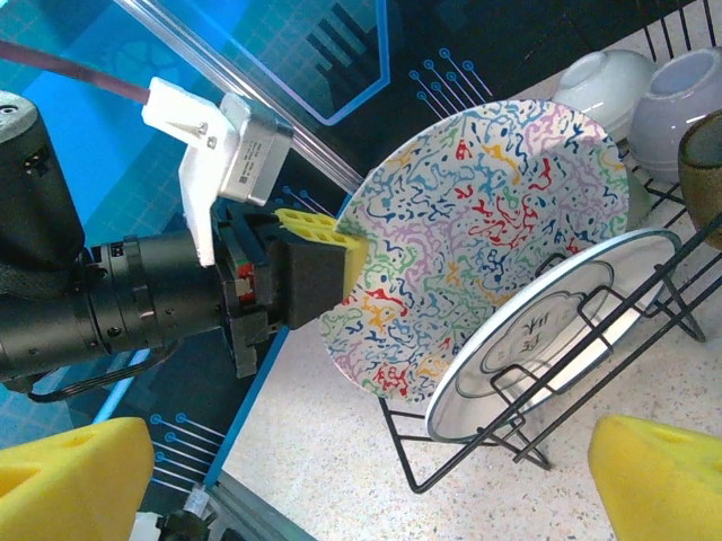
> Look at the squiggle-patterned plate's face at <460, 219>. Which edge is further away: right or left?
The right edge
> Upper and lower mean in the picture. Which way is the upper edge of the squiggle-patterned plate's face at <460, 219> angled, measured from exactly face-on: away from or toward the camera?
Toward the camera
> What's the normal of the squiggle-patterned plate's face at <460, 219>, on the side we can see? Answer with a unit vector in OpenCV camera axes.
(0.26, 0.51, -0.82)
